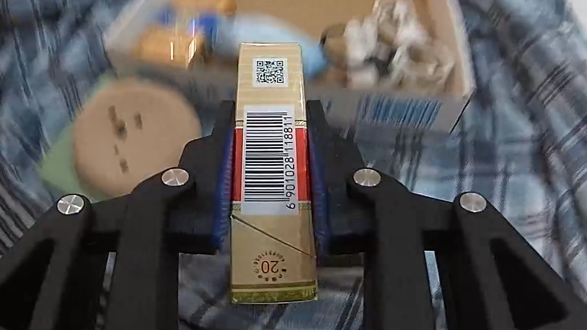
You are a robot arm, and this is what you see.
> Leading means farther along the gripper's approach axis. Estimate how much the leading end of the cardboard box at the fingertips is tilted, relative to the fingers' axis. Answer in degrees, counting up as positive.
31
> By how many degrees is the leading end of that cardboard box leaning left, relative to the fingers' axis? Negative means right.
2
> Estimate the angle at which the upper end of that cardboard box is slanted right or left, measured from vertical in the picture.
2° left
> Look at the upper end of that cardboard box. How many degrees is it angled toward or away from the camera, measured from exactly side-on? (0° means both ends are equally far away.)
22° away
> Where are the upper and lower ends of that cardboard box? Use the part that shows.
268,43 and 275,303
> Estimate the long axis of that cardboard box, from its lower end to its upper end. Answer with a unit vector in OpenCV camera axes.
x=-0.06, y=-0.94, z=0.35
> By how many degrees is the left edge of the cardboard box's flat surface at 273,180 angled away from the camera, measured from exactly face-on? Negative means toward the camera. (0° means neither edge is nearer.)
-1
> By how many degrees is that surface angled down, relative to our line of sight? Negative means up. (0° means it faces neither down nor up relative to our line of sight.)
-18
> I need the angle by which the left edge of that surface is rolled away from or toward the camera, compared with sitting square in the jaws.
0°
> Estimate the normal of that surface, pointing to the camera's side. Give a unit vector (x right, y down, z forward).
x=0.06, y=-0.35, z=-0.93
